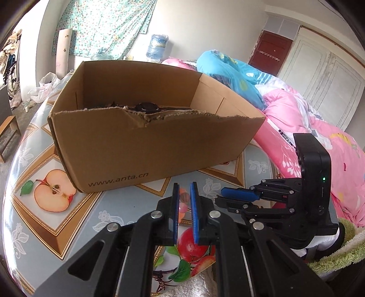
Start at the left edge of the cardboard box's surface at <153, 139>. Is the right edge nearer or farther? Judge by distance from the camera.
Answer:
Farther
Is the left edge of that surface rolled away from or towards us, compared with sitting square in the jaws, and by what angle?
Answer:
Towards by 26°
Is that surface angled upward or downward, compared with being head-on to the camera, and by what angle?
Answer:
Down by 46°
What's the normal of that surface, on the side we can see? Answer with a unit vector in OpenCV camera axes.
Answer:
[0.44, 0.71, -0.54]
